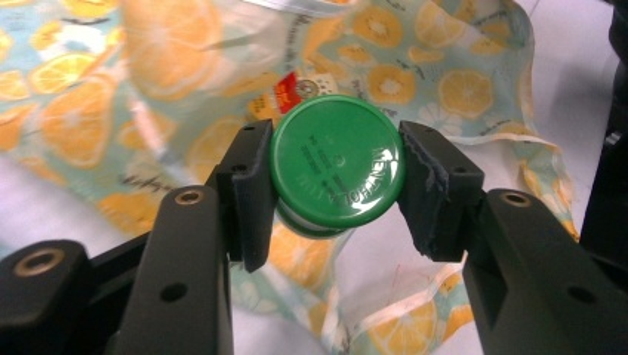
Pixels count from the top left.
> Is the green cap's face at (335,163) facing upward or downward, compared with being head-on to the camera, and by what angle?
Up by 20 degrees.
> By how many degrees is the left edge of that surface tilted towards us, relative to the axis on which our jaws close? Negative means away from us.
4
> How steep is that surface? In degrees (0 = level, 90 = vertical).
6 degrees.
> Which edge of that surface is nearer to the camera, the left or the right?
Left.
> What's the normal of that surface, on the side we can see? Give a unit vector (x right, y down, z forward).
(0.08, -0.30, -0.95)
